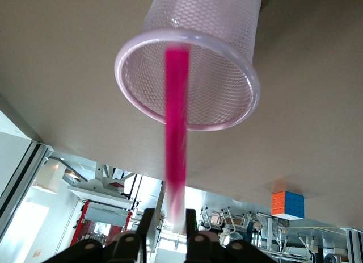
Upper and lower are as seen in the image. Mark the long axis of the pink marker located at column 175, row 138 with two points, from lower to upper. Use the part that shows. column 175, row 231 and column 176, row 44
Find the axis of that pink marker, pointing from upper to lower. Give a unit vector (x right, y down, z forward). x=-0.02, y=0.94, z=0.35
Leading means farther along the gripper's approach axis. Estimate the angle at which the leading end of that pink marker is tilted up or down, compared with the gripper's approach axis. down by 73 degrees
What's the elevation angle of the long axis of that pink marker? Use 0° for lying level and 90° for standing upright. 43 degrees
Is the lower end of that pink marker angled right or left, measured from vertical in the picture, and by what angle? 0 degrees
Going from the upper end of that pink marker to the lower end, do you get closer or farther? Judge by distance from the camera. farther
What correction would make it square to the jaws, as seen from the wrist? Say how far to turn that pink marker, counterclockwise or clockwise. turn it counterclockwise by 2 degrees
